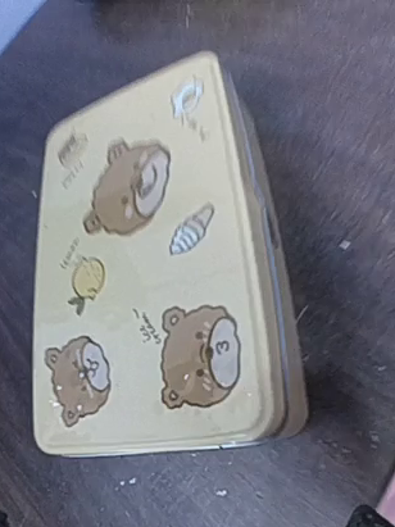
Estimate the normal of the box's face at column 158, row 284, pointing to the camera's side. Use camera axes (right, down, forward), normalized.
(-0.46, -0.34, -0.82)
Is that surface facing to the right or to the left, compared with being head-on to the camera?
To the left
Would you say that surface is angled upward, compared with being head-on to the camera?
Yes
